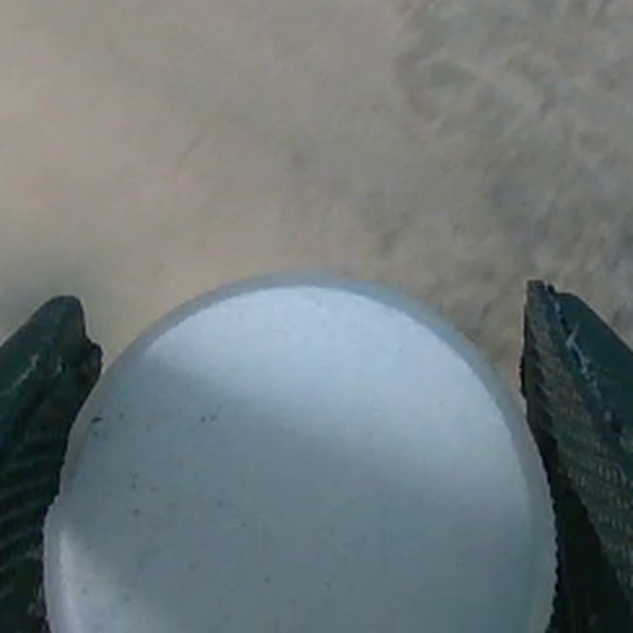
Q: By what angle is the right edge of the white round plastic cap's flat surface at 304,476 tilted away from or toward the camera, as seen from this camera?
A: 5 degrees toward
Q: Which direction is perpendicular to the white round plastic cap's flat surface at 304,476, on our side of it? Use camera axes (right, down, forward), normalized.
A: x=-0.07, y=-0.25, z=-0.97
